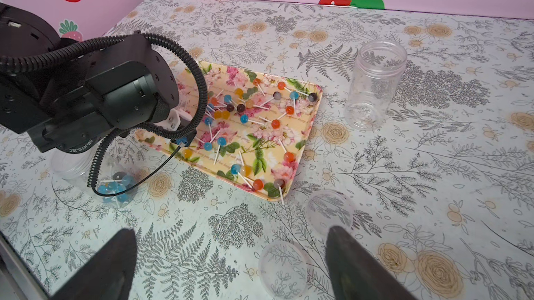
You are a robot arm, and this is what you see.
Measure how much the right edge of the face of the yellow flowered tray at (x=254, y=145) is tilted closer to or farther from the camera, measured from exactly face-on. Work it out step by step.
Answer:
Normal (right, down, forward): x=-0.08, y=-0.50, z=-0.86
Result: Closer to the camera by 8 deg.
